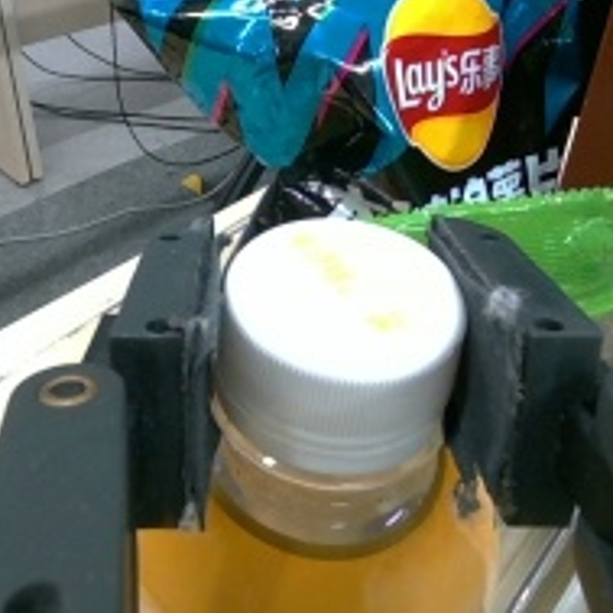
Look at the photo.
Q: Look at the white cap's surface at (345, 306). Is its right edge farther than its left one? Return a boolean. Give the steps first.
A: Normal (right, down, forward): x=0.10, y=-0.76, z=-0.64
Result: true
